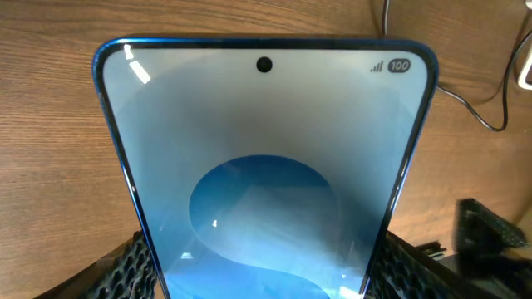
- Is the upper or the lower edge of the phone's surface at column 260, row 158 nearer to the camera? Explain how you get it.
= Normal (right, down, forward): (-0.02, 0.48, -0.88)
Result: upper
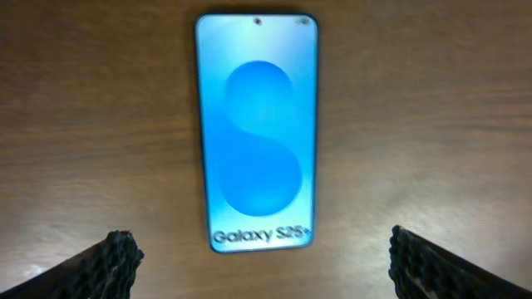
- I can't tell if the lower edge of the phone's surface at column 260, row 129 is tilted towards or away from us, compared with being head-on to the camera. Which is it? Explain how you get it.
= Normal (right, down, forward): (0.10, 0.22, -0.97)
Result: away
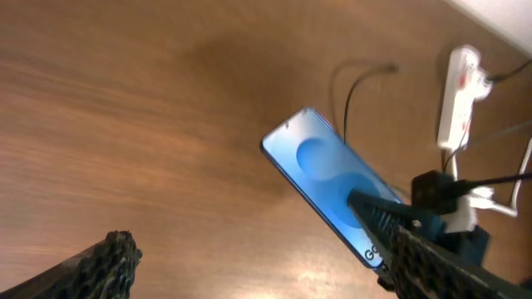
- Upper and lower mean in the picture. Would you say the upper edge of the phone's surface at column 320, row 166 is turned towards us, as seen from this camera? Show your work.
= Normal (right, down, forward): (0.20, -0.37, -0.91)
Result: nope
